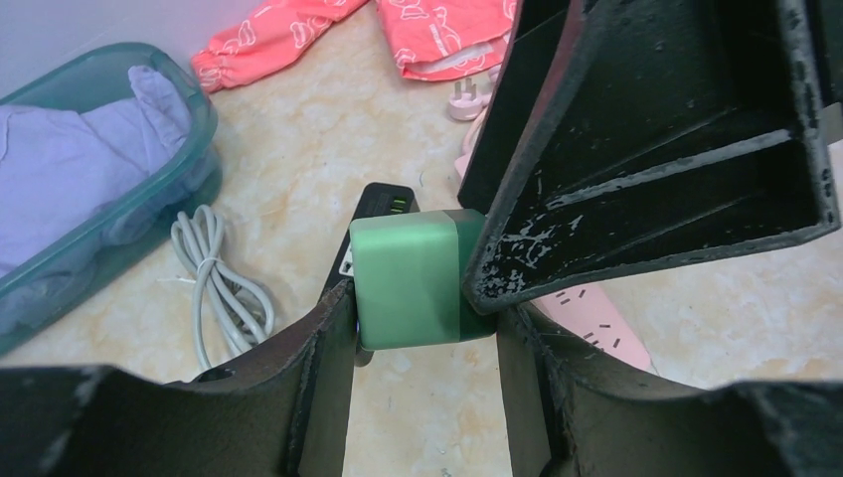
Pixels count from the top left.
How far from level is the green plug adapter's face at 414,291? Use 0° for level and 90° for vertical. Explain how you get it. Normal (right, down, forward): [0.12, 0.29, -0.95]
Up: [-0.15, -0.48, -0.86]
Result: 49 deg.
